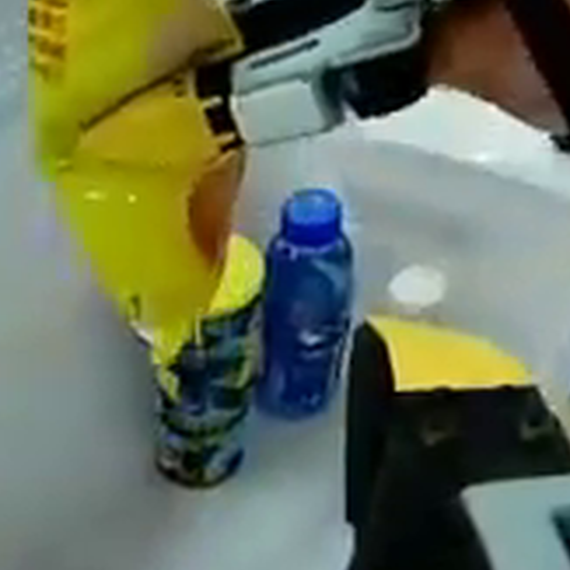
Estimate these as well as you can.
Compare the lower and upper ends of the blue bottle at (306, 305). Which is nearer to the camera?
The upper end.
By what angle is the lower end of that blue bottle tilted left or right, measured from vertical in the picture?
Left by 5°.
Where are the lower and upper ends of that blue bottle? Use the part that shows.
(293, 418) and (314, 190)
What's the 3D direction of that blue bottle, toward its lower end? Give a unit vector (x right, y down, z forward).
x=-0.02, y=0.78, z=0.62
